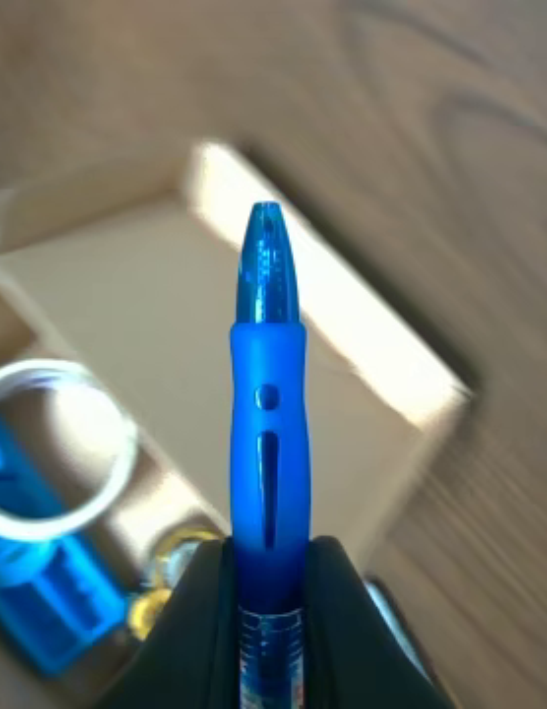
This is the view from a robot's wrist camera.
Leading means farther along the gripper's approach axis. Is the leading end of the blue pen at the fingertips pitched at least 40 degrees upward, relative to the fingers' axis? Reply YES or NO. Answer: YES
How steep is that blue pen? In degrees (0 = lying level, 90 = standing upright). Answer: 4 degrees.
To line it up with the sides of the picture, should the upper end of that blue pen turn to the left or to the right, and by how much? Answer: Turn it right by 1 degree.
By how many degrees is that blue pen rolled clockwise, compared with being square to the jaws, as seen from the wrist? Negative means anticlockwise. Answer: -1
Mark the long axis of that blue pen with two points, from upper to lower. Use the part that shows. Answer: (265, 203) and (273, 708)
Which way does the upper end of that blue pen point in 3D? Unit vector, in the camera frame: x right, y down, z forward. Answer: (-0.01, -1.00, 0.05)
